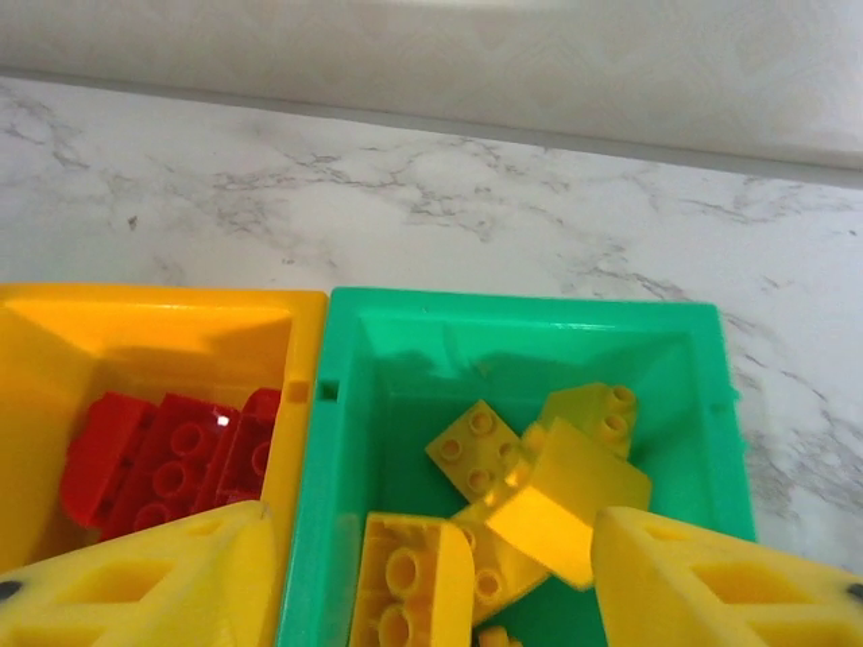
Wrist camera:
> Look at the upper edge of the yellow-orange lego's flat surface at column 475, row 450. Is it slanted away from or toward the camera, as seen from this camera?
Away from the camera.
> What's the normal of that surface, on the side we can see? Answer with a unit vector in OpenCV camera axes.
x=-0.12, y=-0.41, z=-0.91
